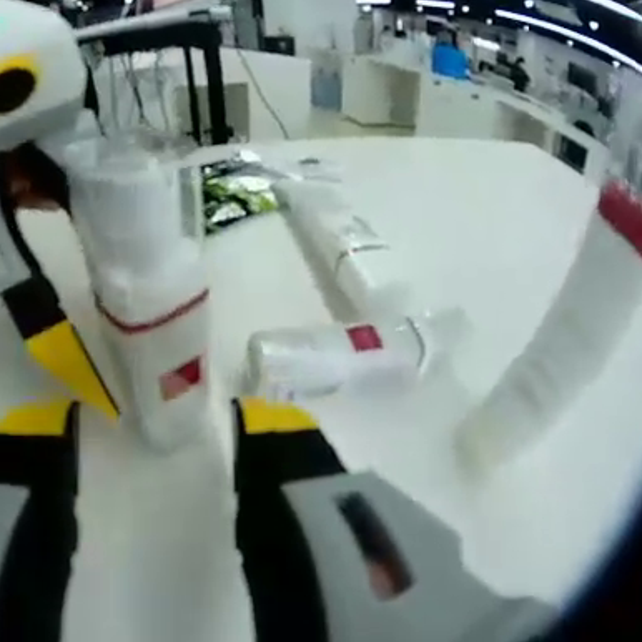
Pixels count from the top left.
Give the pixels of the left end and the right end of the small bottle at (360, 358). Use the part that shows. (248, 370) and (467, 335)
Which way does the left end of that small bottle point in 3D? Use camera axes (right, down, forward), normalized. (-0.94, 0.07, -0.33)
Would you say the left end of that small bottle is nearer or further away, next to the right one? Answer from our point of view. nearer
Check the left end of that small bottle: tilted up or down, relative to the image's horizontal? down
